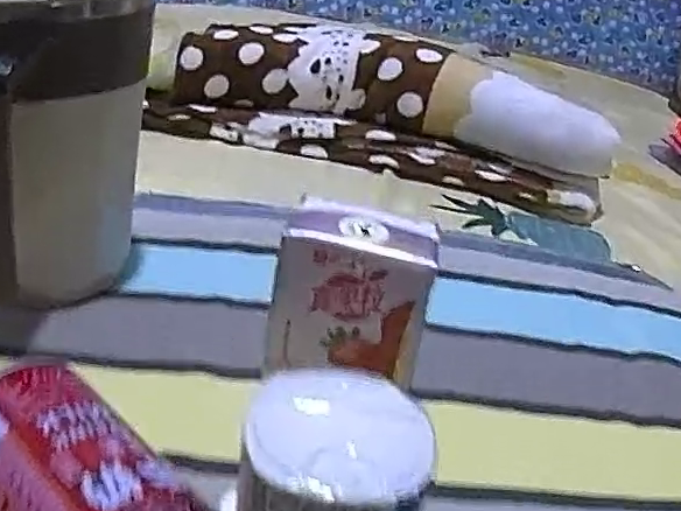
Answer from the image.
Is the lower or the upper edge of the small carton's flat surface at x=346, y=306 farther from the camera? The lower edge.
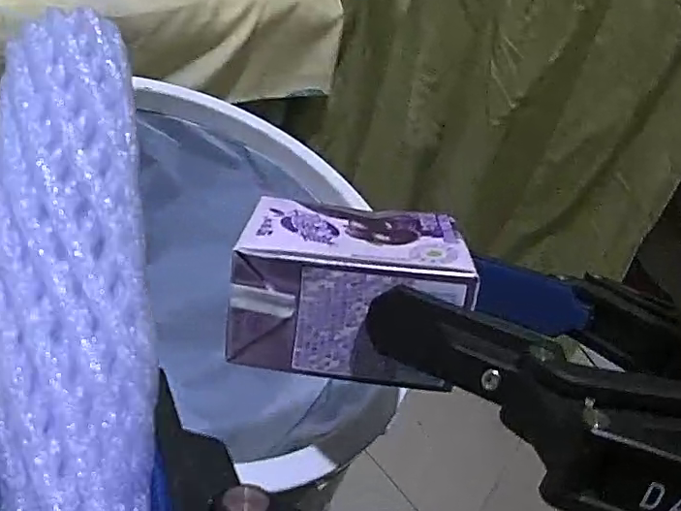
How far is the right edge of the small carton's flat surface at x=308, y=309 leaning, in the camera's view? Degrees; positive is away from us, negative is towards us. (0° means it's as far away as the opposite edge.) -6
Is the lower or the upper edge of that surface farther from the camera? The lower edge.
